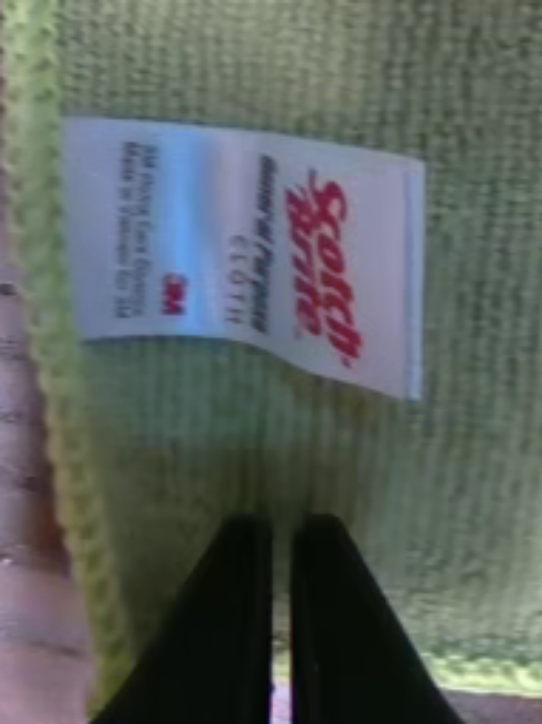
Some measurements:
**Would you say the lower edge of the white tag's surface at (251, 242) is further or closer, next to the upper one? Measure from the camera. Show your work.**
Normal (right, down, forward): x=0.01, y=0.31, z=-0.95
Result: Further.

